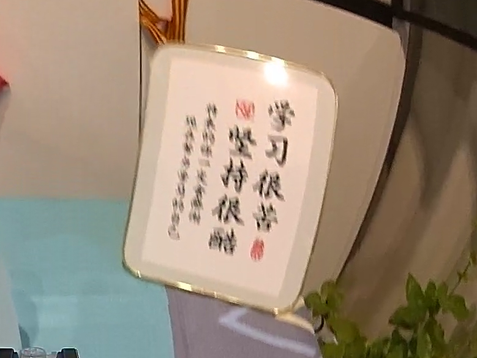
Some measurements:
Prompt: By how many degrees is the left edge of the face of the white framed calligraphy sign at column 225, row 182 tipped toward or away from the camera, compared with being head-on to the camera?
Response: toward the camera by 1°

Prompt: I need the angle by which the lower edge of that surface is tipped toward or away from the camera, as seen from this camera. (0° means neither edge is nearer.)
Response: away from the camera by 2°

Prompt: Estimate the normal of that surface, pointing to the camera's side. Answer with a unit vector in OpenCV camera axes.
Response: x=0.05, y=0.02, z=-1.00

